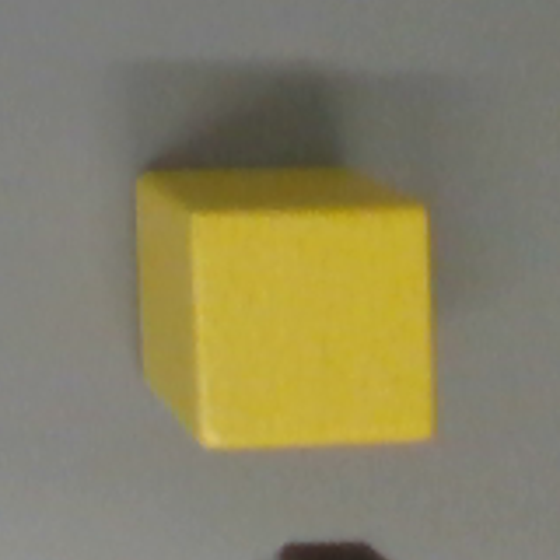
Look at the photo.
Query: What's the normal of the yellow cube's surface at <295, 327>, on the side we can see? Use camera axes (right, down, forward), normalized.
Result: (0.29, 0.19, -0.94)
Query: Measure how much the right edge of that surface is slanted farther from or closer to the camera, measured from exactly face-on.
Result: farther by 17°
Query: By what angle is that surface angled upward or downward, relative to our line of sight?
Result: down by 12°
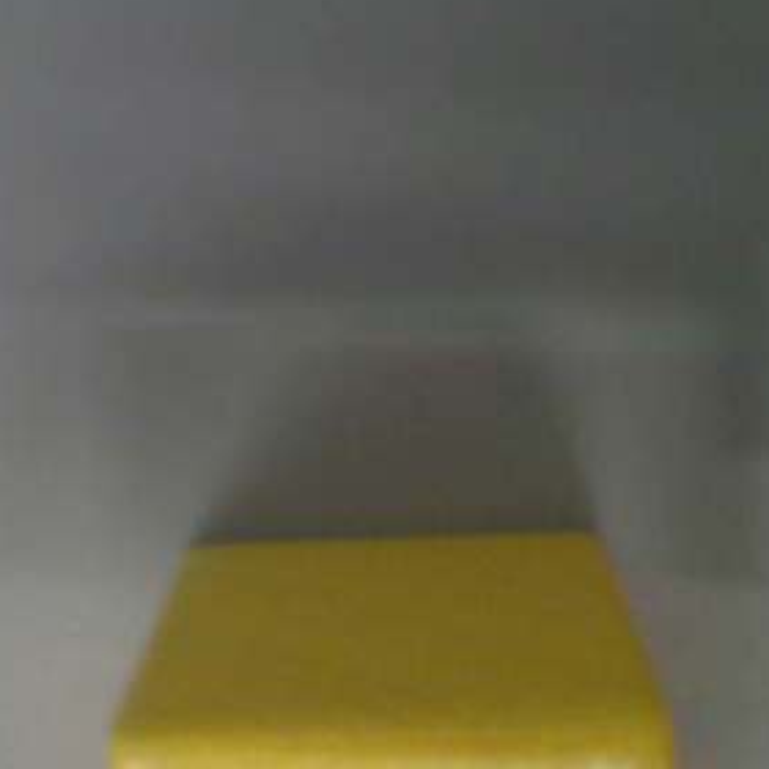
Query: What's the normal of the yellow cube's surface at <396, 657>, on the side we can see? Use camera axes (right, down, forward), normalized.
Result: (-0.05, -0.97, -0.25)
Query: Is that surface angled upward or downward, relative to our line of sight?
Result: up
